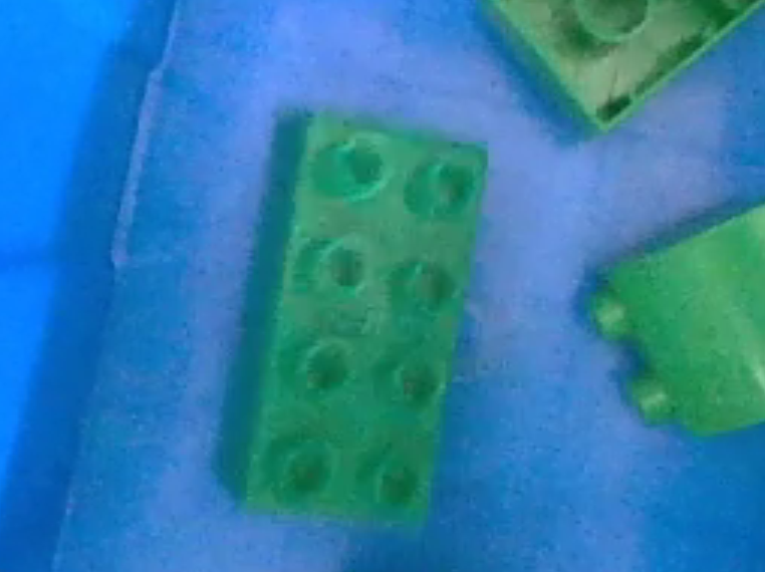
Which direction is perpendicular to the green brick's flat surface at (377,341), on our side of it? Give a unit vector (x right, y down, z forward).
[0.17, 0.04, -0.99]
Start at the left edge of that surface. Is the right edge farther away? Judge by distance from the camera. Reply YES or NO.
YES
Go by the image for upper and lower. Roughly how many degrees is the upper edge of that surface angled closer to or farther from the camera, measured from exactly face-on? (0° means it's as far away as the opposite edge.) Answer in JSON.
{"direction": "closer", "degrees": 5}
